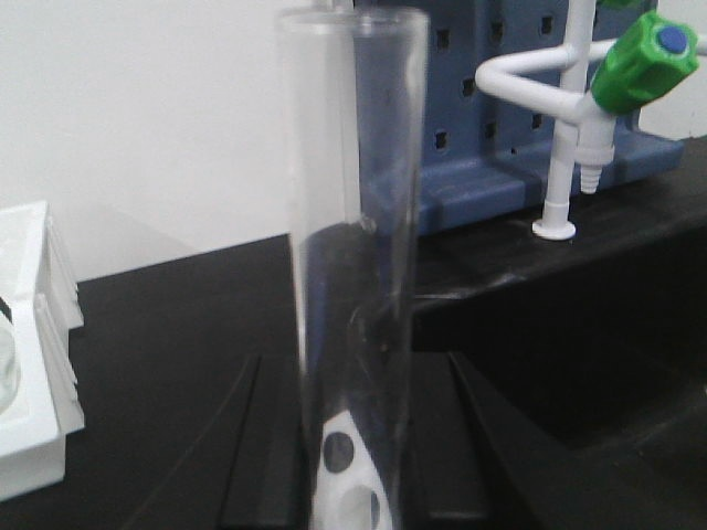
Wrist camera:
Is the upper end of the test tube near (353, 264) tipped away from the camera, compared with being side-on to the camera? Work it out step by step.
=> Ends: upper (347, 8); lower (358, 529)
Axis, lower to upper (right, down, forward): x=-0.02, y=-0.97, z=-0.24
Result: no
